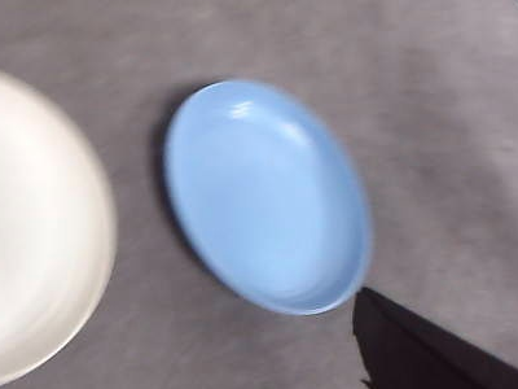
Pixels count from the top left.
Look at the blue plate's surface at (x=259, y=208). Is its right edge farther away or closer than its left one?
Farther away
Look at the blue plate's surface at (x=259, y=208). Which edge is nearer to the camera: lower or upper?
Lower
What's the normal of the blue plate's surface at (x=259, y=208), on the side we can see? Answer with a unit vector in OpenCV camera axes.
(0.63, -0.36, -0.69)
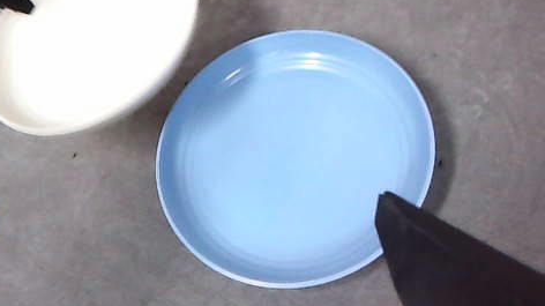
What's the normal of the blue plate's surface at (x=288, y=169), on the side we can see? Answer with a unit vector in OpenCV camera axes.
(-0.21, -0.38, -0.90)
